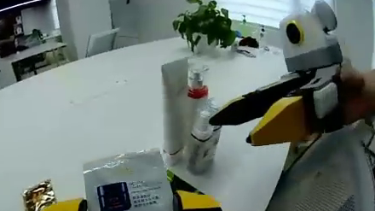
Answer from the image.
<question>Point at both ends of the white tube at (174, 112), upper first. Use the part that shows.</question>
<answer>(172, 58) and (172, 165)</answer>
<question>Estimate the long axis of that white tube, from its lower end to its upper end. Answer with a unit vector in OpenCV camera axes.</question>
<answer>[0.03, -0.88, -0.47]</answer>
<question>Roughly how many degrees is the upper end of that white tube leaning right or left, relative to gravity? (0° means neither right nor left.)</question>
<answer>1 degree left</answer>
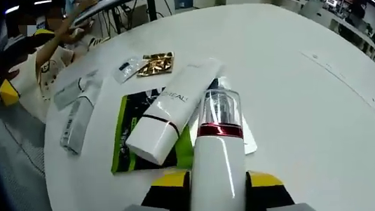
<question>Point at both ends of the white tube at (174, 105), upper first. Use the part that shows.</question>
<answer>(212, 55) and (140, 157)</answer>
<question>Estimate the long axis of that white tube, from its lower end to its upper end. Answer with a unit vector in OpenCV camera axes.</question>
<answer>[0.40, -0.64, 0.66]</answer>
